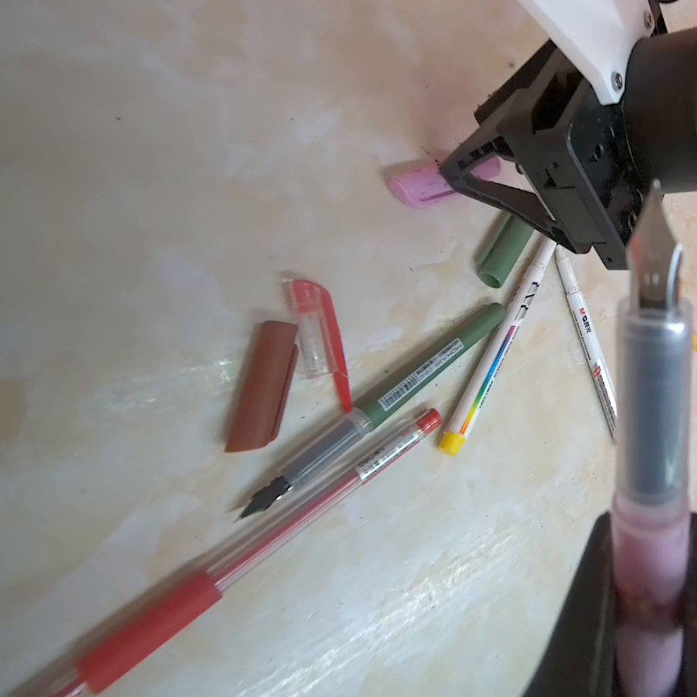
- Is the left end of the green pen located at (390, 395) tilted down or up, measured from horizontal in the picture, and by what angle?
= 39° down
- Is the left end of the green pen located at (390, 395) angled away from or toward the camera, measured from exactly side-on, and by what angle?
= 18° toward
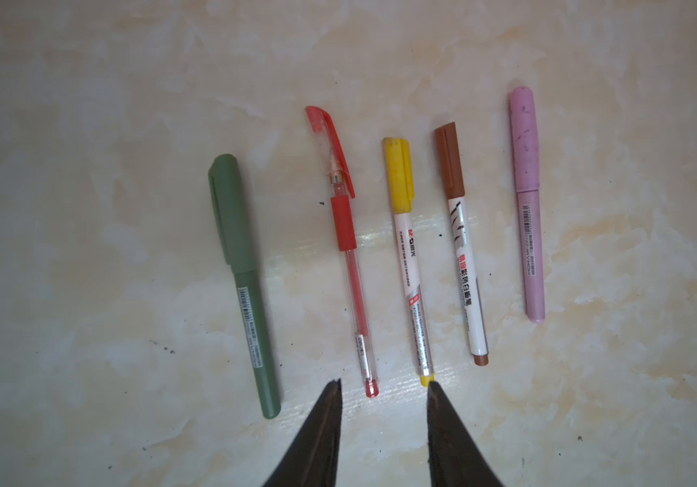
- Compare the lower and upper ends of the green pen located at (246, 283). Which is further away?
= Lower
